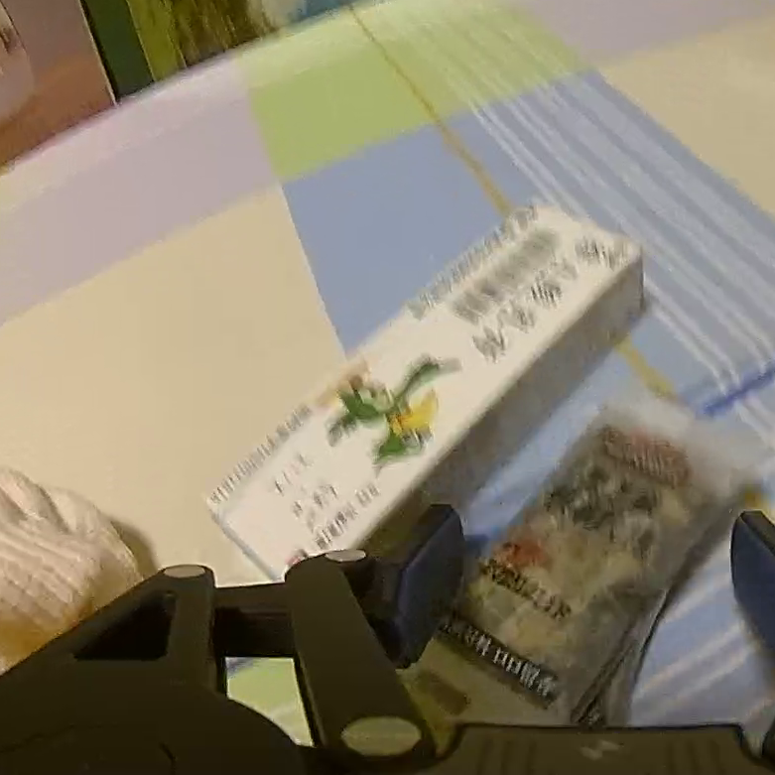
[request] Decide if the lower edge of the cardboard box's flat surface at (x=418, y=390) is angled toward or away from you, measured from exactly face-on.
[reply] Toward
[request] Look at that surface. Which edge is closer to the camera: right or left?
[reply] Right
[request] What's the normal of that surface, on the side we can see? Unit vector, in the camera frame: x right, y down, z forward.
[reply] [-0.23, -0.61, -0.76]
